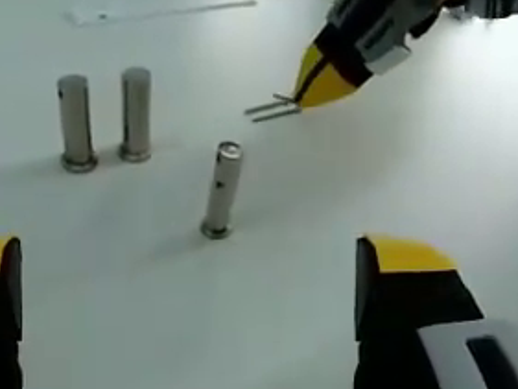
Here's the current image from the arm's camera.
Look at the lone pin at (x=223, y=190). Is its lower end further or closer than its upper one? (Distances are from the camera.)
further

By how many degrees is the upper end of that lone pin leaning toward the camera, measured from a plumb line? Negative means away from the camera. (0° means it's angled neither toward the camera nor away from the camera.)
-2

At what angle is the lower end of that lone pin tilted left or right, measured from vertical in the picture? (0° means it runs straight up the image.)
left by 12 deg

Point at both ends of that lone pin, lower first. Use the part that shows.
(x=212, y=239) and (x=233, y=142)

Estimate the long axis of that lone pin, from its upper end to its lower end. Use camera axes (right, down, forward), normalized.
[-0.20, 0.71, 0.67]

